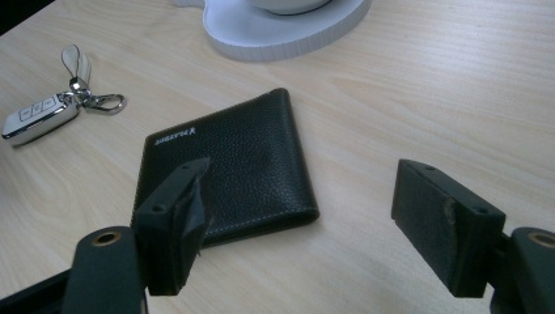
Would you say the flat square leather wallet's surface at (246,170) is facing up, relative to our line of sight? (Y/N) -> Y
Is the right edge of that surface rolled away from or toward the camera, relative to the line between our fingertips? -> toward
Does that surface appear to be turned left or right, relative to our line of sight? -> left
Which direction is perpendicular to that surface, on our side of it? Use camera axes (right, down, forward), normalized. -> x=-0.28, y=-0.54, z=-0.79
